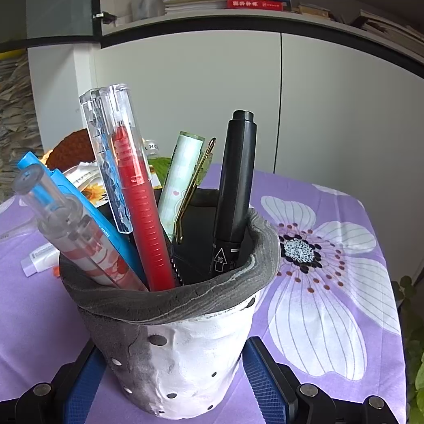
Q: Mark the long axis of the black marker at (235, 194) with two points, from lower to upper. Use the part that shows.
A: (222, 278) and (243, 110)
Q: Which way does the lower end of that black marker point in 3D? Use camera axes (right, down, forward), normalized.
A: x=-0.14, y=0.99, z=-0.01
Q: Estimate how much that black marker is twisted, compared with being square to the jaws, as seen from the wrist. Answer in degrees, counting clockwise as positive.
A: 7
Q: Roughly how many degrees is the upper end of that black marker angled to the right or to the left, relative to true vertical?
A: 3 degrees right
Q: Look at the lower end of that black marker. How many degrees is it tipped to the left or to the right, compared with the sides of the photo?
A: 7 degrees left
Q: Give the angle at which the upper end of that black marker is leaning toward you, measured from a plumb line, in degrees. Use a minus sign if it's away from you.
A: -30
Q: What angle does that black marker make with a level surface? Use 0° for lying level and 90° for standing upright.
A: 60 degrees
